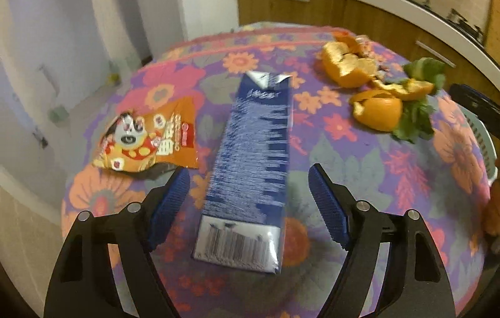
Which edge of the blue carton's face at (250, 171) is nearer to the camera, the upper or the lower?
Lower

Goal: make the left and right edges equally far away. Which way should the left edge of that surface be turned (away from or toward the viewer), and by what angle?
Turn it 1 degree toward the viewer

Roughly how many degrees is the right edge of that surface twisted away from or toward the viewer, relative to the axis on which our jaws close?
2 degrees toward

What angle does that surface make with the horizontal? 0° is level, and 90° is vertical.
2 degrees

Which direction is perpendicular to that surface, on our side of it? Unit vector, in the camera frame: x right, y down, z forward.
[-0.02, -0.49, -0.87]

